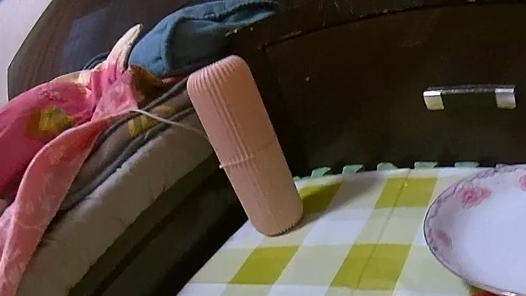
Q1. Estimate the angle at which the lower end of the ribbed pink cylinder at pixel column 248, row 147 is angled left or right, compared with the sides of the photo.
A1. 23 degrees right

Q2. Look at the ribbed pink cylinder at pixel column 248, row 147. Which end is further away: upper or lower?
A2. lower

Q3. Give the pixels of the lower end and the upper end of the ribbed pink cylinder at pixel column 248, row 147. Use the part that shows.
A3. column 285, row 232 and column 213, row 63

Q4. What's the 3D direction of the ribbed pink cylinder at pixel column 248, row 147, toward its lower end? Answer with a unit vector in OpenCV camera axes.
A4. x=0.37, y=0.89, z=0.28

